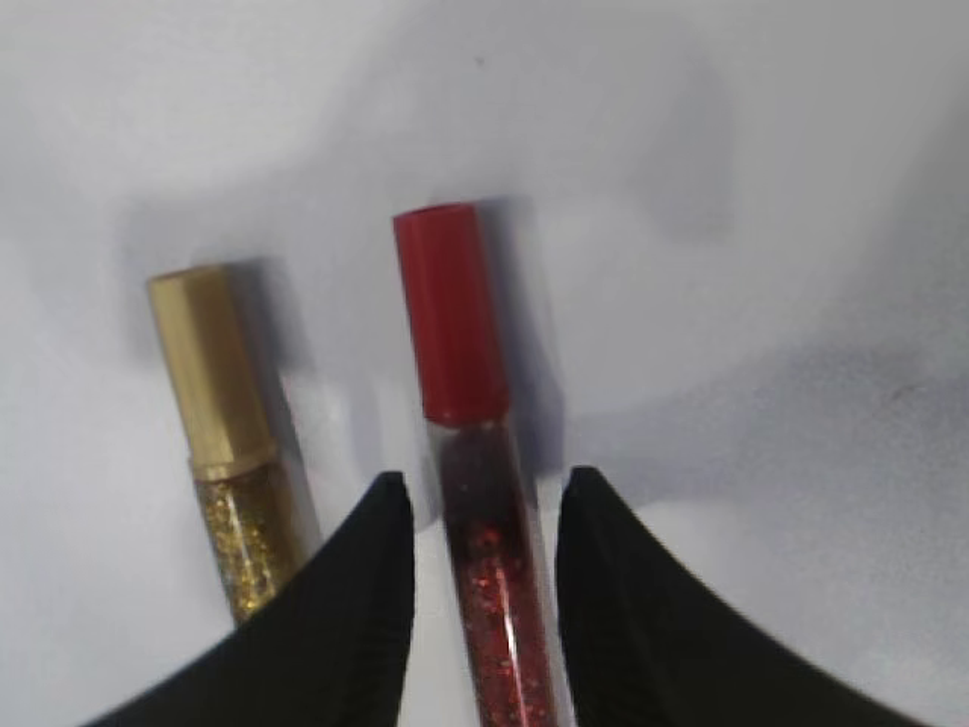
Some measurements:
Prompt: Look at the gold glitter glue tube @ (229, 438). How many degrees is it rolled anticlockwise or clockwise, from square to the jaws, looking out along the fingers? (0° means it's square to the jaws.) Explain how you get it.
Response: Ends: upper (191, 268); lower (267, 613)
Axis, lower to upper (right, down, forward): (-0.14, -0.96, -0.23)
Fingers: (-0.02, -0.45, 0.89)
Result: 8 deg anticlockwise.

